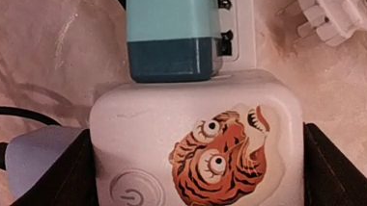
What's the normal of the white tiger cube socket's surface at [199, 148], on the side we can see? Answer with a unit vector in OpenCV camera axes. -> [-0.18, 0.20, -0.96]
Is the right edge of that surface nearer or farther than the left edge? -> nearer
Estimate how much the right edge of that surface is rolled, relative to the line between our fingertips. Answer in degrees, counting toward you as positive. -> 8
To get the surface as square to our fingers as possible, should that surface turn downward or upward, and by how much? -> turn it 36 deg down
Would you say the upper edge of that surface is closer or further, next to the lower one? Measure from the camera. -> closer
